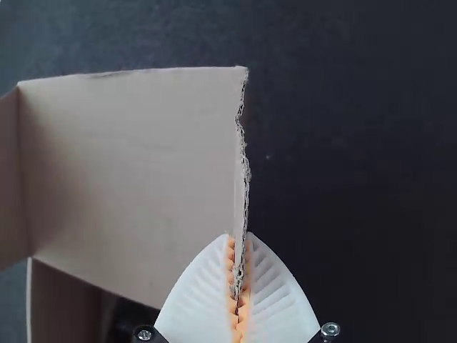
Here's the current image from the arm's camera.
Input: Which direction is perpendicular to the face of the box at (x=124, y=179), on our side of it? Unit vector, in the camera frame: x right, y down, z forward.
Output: x=-0.39, y=0.16, z=-0.91
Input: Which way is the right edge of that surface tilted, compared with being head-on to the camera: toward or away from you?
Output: Toward.
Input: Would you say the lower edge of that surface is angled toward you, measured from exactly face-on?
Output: No.
